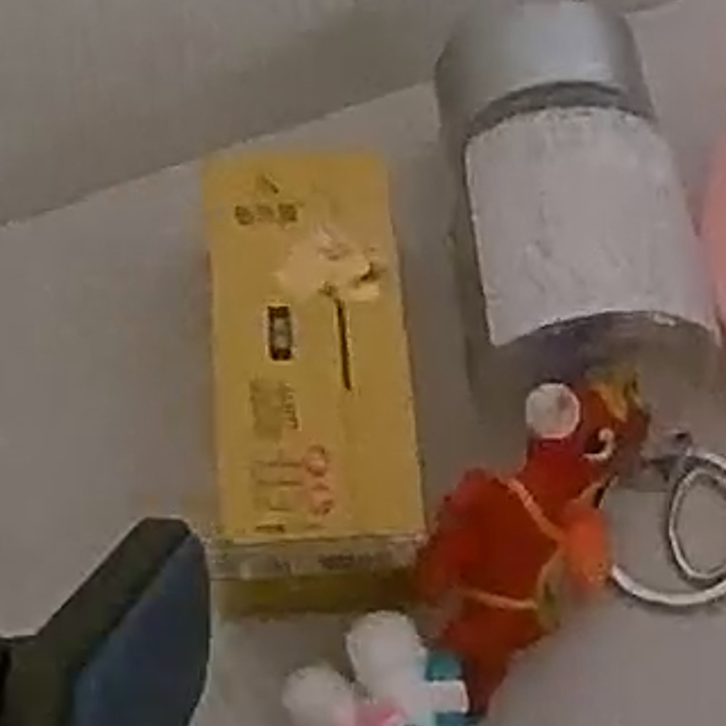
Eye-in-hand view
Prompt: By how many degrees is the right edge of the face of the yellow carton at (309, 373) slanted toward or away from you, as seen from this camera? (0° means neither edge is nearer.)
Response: Away from me by 1°

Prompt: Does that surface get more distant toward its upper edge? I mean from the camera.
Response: Yes

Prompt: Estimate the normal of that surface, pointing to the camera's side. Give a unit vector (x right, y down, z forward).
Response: x=0.04, y=-0.48, z=-0.88

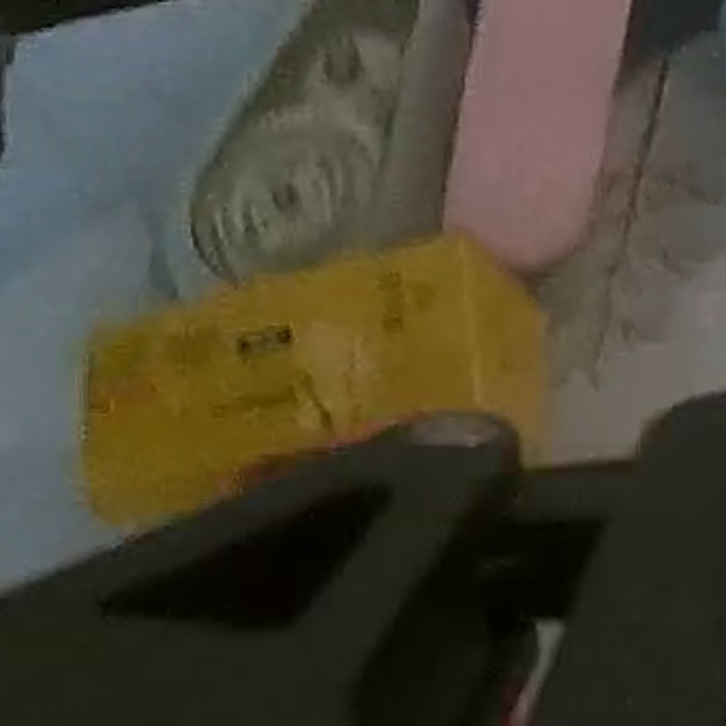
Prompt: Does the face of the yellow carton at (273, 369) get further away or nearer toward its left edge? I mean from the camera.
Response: Further away

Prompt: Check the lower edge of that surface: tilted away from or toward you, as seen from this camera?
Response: Toward me

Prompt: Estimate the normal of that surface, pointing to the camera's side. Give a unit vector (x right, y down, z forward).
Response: x=-0.43, y=-0.43, z=-0.80

